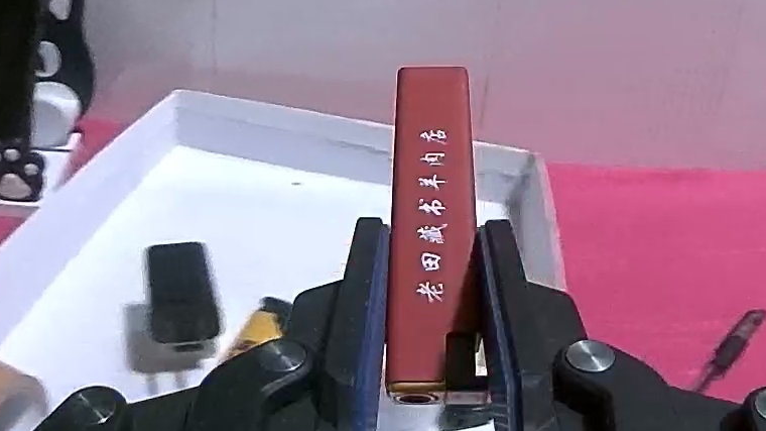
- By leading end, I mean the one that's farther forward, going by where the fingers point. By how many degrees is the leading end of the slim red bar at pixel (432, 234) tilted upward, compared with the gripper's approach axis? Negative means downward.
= 29
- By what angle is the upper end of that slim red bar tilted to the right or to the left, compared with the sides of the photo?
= Right by 1°.
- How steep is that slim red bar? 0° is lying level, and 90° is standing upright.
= 21°.
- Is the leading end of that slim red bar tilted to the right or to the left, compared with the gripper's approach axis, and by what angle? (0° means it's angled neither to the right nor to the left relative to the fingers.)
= Right by 2°.
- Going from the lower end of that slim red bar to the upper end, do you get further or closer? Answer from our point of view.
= Further.
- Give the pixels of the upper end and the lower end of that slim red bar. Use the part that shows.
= (435, 65) and (429, 402)
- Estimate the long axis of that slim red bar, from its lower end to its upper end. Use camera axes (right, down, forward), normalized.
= x=0.07, y=-0.83, z=0.56
